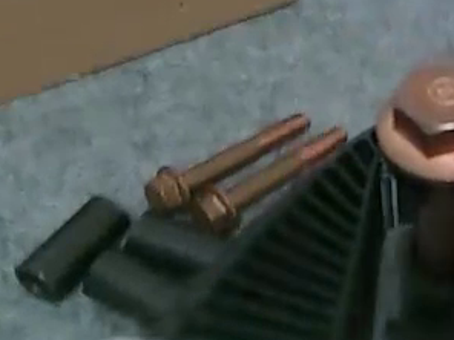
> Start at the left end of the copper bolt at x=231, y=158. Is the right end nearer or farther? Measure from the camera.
farther
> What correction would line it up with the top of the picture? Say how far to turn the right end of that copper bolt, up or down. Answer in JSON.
{"turn": "down", "degrees": 27}
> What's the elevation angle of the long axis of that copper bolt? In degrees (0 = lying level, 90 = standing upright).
8°
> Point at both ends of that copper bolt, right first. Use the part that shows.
x=308, y=119 and x=147, y=202
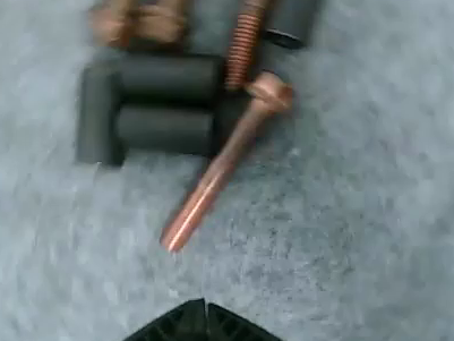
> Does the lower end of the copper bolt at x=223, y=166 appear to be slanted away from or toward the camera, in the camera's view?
away
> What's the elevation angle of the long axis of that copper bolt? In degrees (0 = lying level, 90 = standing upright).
4°
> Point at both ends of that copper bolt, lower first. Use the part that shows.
x=167, y=249 and x=280, y=78
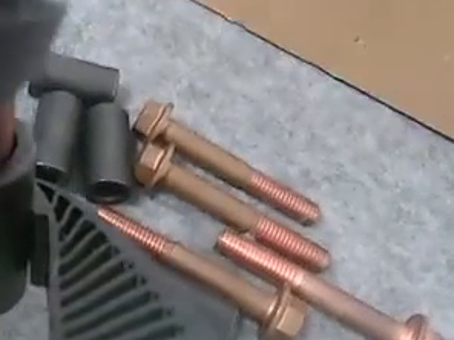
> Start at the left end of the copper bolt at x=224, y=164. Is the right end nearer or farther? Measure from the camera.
farther
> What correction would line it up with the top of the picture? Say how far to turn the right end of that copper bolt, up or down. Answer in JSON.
{"turn": "up", "degrees": 31}
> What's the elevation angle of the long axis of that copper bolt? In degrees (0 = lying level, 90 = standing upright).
7°
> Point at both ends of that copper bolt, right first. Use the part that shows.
x=318, y=220 and x=139, y=114
